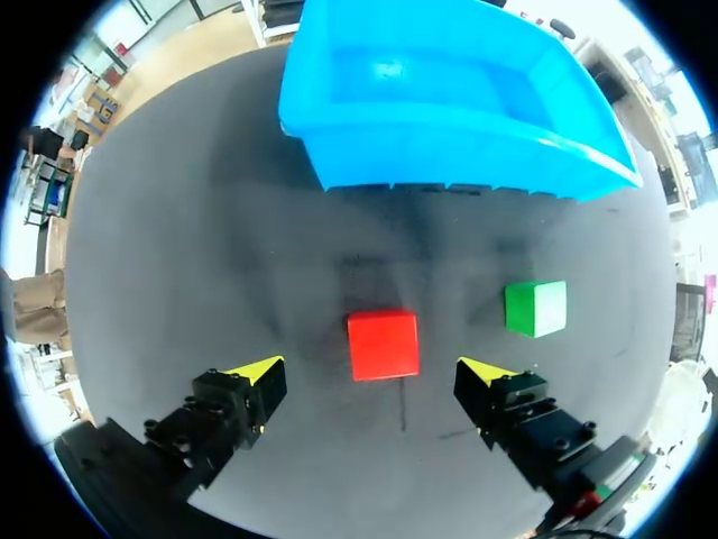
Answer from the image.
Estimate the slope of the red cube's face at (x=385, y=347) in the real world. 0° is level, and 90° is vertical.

1°

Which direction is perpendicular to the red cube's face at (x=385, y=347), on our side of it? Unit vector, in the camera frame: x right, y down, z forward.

x=0.00, y=-0.07, z=-1.00

